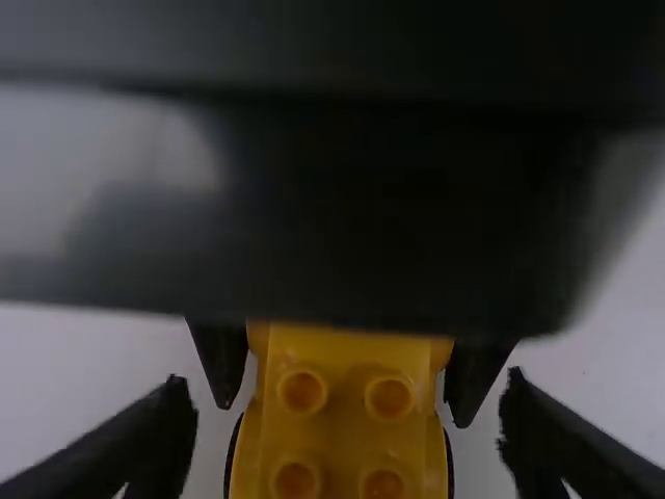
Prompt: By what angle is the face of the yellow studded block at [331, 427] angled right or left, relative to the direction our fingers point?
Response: 1° right

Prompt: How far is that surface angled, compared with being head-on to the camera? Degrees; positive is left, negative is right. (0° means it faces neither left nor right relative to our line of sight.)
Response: 1

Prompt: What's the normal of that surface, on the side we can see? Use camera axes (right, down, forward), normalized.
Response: (-0.01, -0.13, -0.99)

